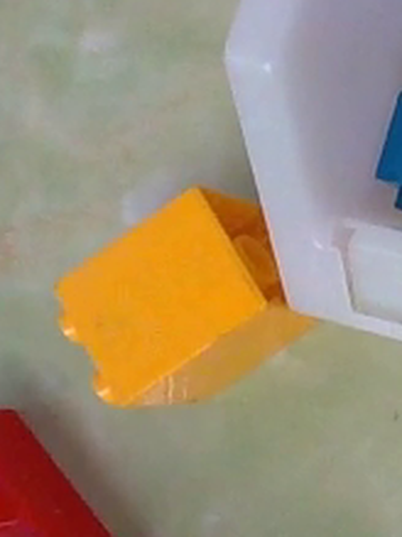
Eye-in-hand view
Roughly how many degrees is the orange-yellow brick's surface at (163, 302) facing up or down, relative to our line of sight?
5 deg up.
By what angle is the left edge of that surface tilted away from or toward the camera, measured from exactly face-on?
33 deg away from the camera.
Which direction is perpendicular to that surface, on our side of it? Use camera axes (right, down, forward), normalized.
(-0.51, -0.10, -0.85)
